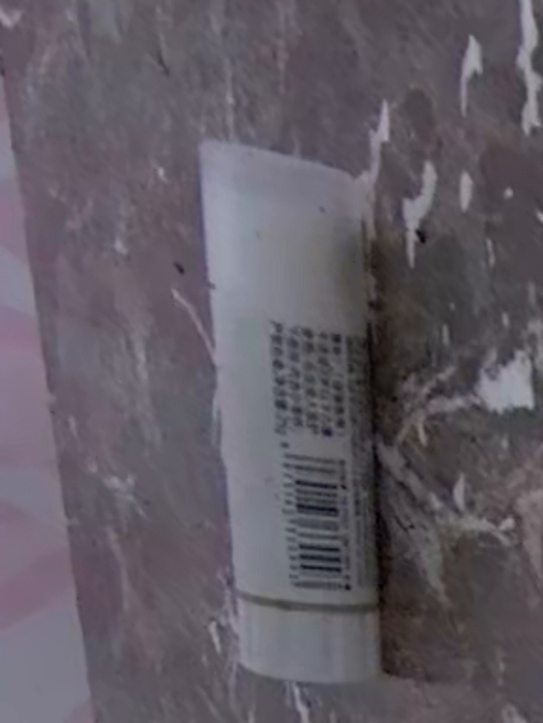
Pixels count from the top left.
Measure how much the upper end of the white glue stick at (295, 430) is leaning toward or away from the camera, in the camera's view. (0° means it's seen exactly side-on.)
5 degrees toward
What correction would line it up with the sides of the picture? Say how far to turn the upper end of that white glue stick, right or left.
Turn it 4 degrees right
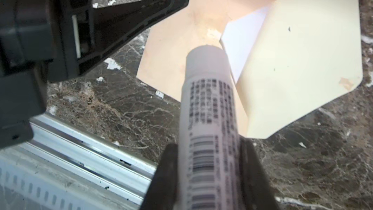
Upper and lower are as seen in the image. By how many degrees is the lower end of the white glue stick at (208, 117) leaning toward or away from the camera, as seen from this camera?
33 degrees toward
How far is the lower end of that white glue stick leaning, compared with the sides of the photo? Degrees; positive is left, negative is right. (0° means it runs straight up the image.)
0
